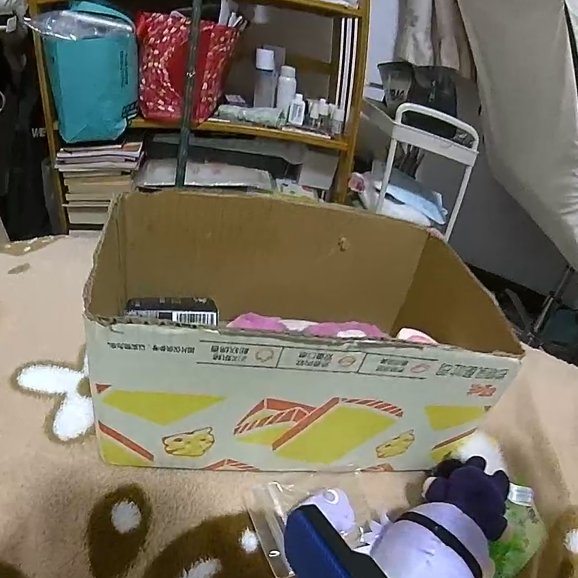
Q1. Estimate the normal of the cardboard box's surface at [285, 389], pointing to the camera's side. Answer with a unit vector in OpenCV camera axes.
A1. [0.20, 0.58, -0.79]

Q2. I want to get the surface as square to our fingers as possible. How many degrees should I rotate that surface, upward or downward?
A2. turn it up by 34 deg

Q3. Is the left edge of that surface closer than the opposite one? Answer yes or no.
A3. yes

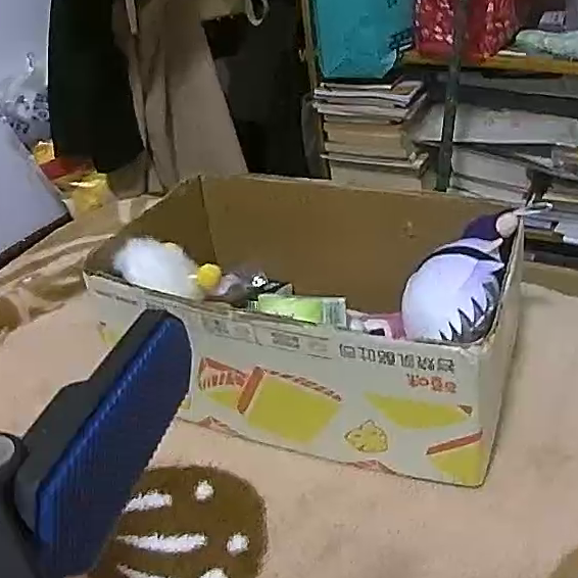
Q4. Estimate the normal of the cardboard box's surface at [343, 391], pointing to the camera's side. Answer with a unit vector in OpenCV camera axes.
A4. [-0.41, 0.57, -0.71]

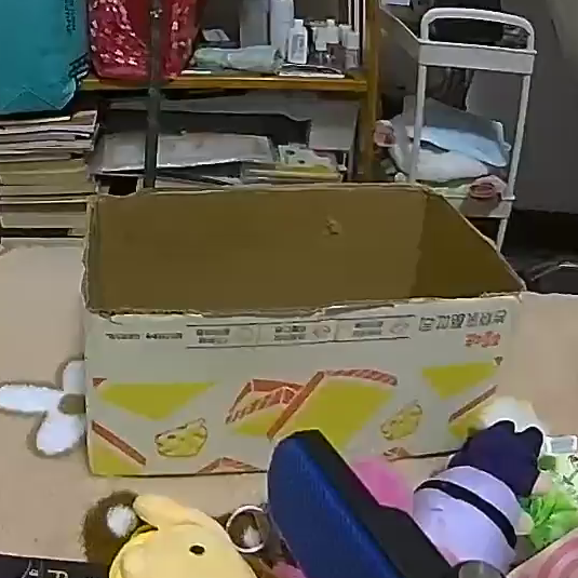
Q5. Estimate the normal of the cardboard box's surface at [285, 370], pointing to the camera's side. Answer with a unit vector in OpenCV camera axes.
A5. [0.23, 0.53, -0.82]

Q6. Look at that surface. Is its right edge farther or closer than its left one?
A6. farther

